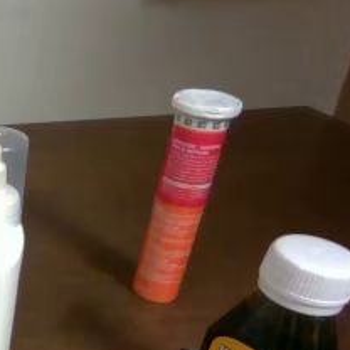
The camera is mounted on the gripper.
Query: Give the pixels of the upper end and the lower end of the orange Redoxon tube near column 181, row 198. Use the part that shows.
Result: column 209, row 90 and column 153, row 301
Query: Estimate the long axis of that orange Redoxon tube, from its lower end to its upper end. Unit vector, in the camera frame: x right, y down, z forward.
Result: x=0.20, y=-0.89, z=-0.41
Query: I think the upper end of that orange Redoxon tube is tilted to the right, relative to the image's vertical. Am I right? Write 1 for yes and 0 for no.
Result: 1
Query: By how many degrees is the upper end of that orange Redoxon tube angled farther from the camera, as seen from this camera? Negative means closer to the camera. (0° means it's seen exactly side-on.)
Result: -27
